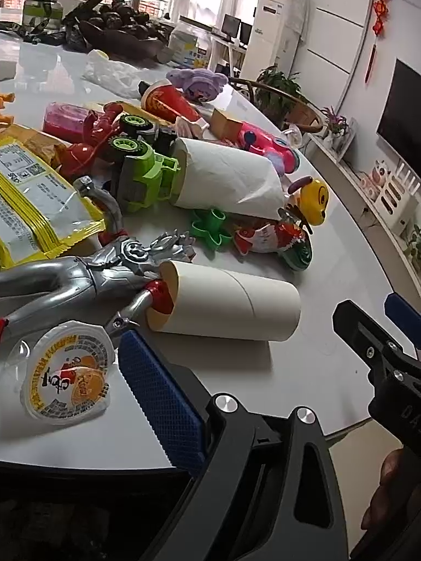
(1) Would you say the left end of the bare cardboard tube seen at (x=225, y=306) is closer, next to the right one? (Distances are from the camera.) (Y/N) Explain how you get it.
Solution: Ends: left (x=147, y=296); right (x=300, y=314)
Axis, right to left (right, down, forward): (-0.85, -0.13, -0.52)
Result: Y
